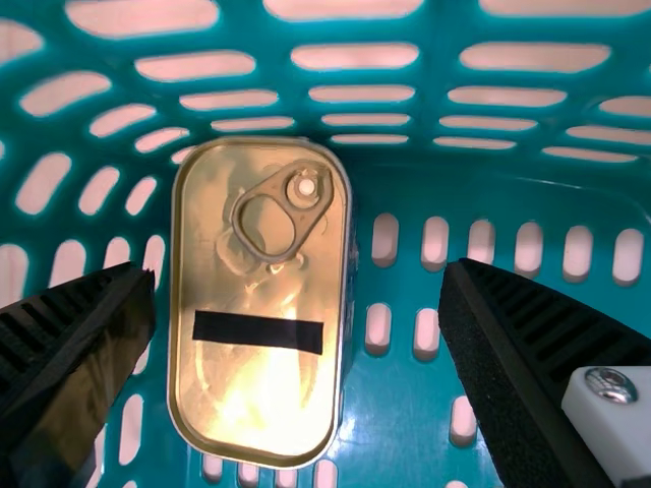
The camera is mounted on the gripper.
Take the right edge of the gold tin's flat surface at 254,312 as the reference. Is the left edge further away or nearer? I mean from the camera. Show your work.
Normal (right, down, forward): [-0.15, 0.07, -0.99]
Result: further away
